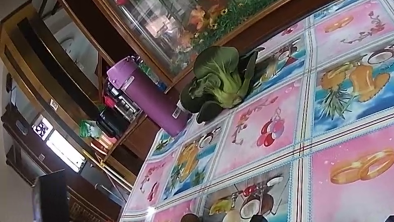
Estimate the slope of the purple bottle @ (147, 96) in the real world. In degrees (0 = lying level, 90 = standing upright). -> 88°
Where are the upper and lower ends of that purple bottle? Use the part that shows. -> (115, 60) and (181, 130)
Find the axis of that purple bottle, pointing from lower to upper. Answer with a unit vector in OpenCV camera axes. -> [-0.69, -0.68, -0.25]
